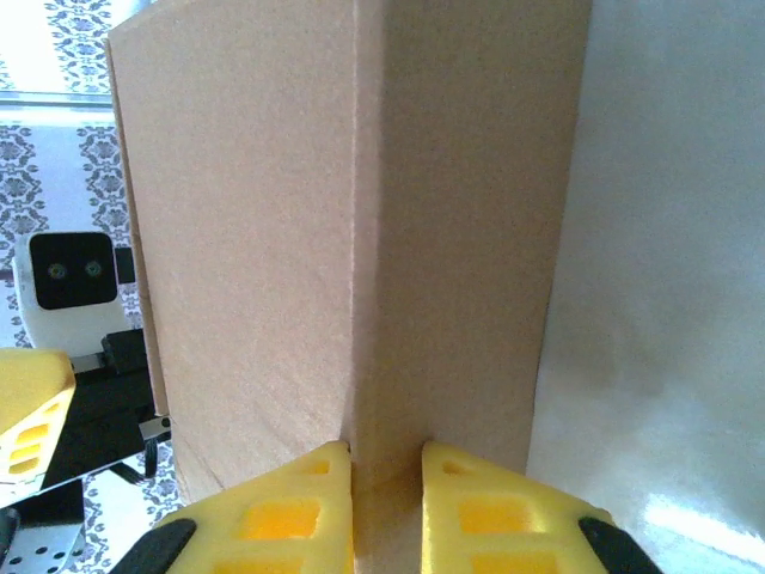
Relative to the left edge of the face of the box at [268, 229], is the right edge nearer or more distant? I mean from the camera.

Nearer

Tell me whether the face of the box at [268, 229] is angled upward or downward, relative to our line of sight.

Downward

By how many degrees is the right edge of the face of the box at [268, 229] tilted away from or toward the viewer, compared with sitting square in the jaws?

51 deg toward the viewer

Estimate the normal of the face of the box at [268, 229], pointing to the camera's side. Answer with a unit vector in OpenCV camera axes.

(-0.77, 0.20, -0.60)

